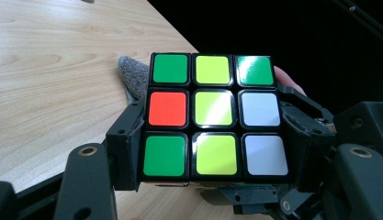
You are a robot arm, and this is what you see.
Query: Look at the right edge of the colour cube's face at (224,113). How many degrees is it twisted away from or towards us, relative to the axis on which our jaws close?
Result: 2° towards
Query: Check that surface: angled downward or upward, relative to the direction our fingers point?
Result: Up
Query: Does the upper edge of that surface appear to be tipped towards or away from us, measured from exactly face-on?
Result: Away
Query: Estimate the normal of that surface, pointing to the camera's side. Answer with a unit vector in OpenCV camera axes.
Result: x=-0.01, y=-0.36, z=-0.93
